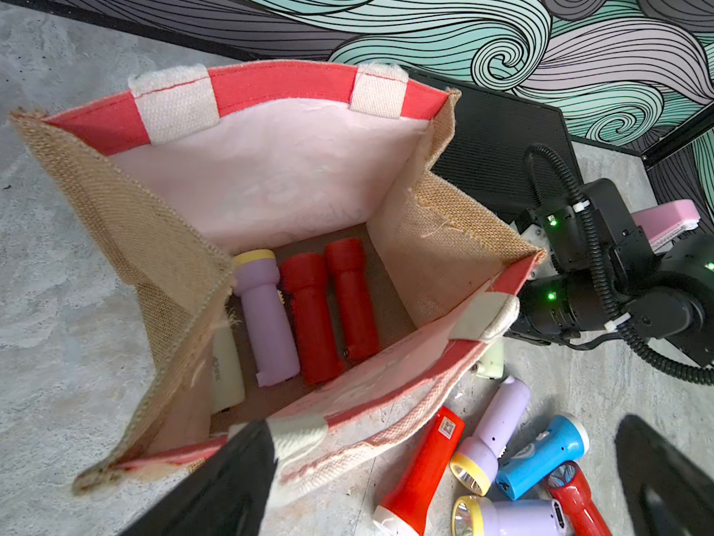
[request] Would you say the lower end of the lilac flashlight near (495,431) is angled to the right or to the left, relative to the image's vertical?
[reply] Left
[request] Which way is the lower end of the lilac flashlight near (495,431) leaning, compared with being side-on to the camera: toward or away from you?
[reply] Toward
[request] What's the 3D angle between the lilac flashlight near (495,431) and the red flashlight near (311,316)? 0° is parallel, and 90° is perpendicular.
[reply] 63°
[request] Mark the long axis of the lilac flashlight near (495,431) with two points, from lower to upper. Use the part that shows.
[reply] (464,485) and (522,381)
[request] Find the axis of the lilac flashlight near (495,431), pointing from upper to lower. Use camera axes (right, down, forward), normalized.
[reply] [-0.72, 0.57, -0.41]
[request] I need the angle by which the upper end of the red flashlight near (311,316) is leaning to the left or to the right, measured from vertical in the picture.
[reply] Left by 9°
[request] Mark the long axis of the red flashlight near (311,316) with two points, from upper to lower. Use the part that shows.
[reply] (301,253) and (322,382)
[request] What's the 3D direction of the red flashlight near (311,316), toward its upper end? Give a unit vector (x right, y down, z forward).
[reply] [-0.20, -0.97, 0.12]
